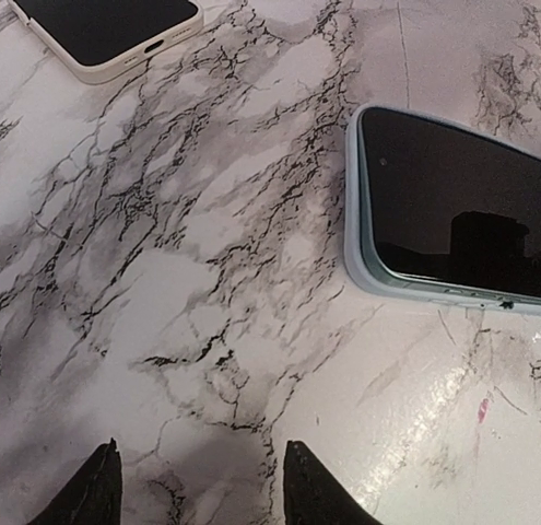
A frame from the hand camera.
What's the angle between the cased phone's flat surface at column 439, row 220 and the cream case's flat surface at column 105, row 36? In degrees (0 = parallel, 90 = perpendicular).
2°.
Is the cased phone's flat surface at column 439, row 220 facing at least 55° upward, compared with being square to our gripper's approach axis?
Nope.
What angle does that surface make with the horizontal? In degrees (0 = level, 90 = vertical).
3°.
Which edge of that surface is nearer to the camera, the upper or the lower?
Lower.
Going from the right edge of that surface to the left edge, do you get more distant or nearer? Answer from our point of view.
Nearer.
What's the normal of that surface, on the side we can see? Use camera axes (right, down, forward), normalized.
(0.15, -0.31, -0.94)
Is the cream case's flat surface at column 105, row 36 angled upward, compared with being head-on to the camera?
Yep.
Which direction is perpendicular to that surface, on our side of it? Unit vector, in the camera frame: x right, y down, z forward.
(0.11, -0.30, -0.95)
